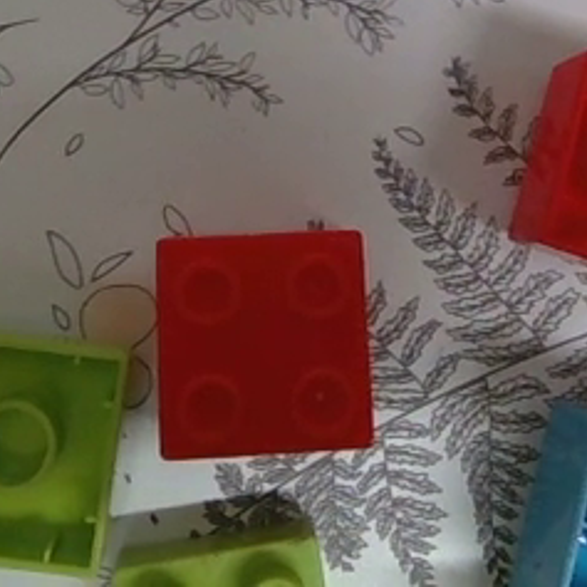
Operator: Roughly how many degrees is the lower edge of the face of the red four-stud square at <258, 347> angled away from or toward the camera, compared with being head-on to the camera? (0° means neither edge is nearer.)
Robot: 4 degrees away
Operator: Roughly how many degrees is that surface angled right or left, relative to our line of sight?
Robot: 1 degree right
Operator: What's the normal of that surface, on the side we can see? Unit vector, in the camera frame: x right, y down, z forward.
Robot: x=0.06, y=0.02, z=-1.00
